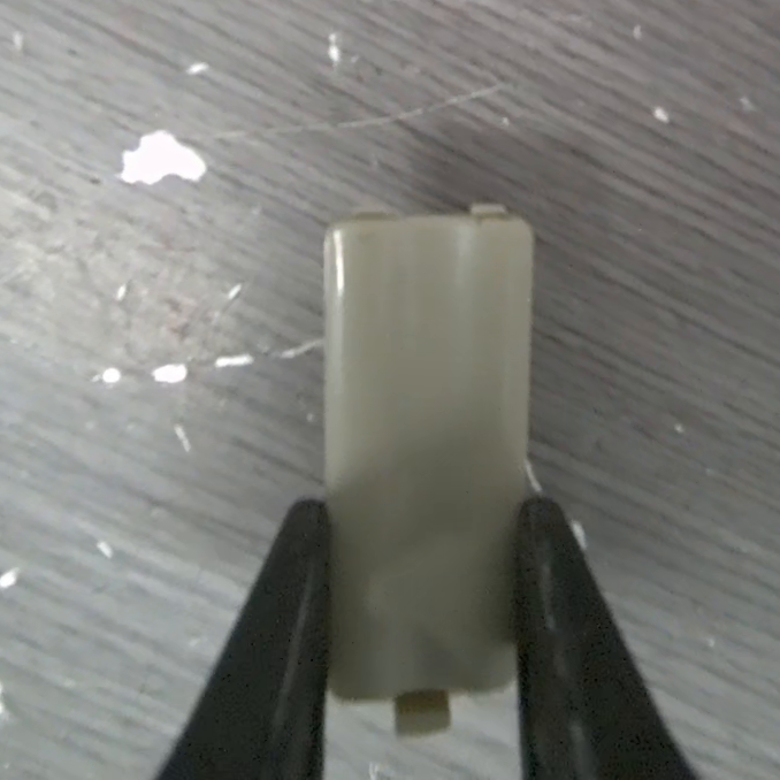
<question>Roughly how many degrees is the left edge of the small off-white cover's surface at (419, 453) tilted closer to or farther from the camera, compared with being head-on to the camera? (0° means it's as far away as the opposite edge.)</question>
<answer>2° closer</answer>
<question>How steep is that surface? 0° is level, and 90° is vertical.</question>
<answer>8°</answer>
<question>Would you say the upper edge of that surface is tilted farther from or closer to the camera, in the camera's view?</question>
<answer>closer</answer>
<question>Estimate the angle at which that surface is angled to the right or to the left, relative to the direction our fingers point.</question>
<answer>2° right</answer>
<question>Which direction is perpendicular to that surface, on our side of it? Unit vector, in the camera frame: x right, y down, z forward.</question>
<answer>[0.00, 0.33, -0.95]</answer>
